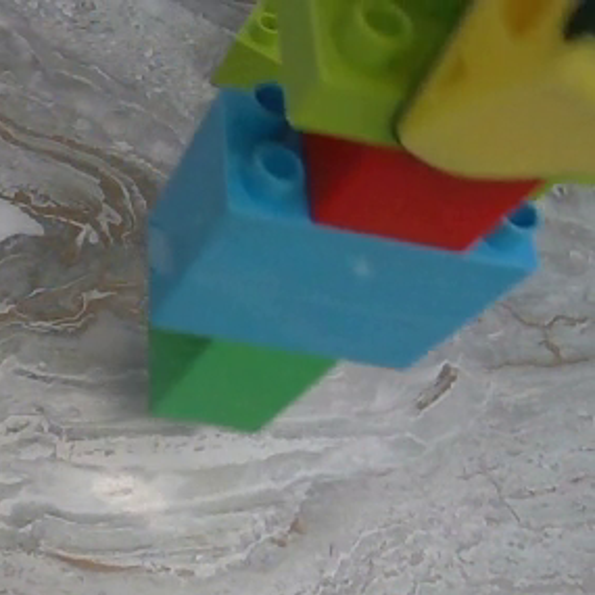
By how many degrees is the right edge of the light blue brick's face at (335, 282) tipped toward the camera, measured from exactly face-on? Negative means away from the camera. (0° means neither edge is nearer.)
-5

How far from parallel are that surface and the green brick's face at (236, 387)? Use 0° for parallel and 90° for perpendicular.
5°

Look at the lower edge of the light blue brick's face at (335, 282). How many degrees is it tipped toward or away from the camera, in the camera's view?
Away from the camera by 51°

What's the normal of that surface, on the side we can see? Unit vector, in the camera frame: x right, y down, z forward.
x=0.03, y=0.79, z=-0.62

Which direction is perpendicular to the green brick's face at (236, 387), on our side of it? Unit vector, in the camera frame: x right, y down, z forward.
x=0.01, y=0.83, z=-0.56

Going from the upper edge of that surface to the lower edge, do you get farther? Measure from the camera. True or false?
True

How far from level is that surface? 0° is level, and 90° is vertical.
85°

